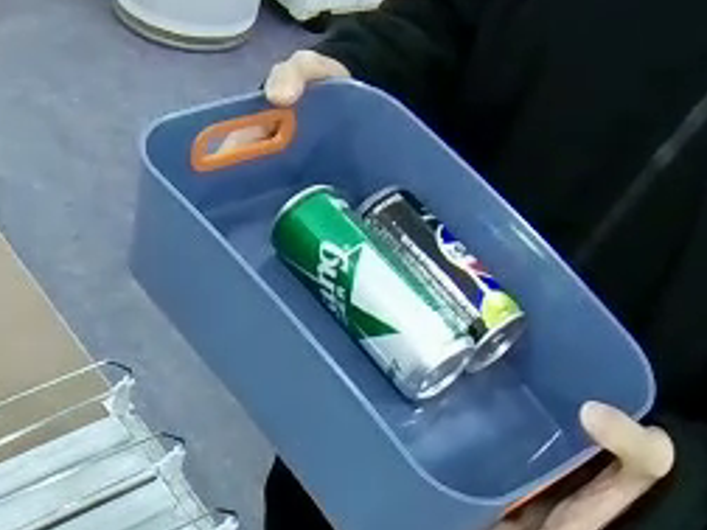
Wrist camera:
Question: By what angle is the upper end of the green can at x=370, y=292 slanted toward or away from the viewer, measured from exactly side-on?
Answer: 18° away from the viewer

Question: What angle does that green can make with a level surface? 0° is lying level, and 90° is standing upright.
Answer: 1°

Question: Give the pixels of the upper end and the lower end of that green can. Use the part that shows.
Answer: x=284, y=205 and x=453, y=381

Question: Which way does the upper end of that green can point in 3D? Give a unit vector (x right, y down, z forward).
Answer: (-0.66, -0.67, 0.33)

